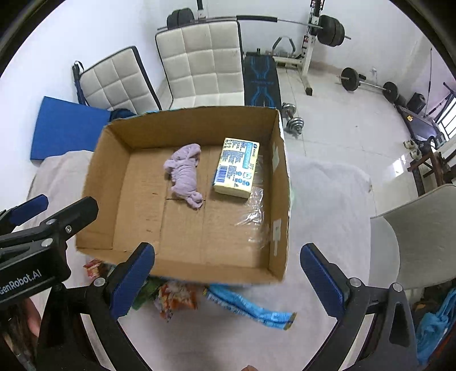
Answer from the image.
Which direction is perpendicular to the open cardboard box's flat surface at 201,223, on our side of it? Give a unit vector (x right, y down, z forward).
x=-0.07, y=-0.34, z=-0.94
